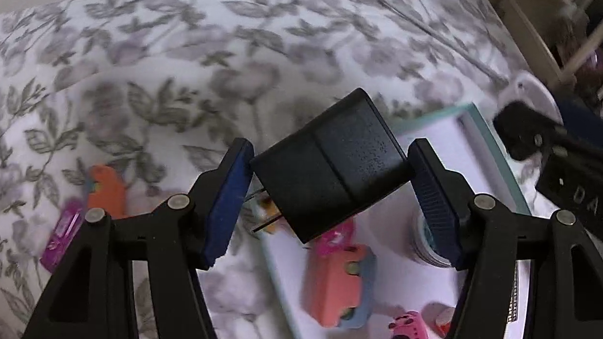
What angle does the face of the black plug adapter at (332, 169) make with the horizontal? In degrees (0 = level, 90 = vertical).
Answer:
25°
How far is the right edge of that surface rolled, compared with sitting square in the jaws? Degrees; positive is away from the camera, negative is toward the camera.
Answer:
5
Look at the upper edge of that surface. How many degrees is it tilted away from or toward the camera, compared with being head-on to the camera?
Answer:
6° toward
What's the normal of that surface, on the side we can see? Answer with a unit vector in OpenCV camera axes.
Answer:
(0.02, 0.11, -0.99)
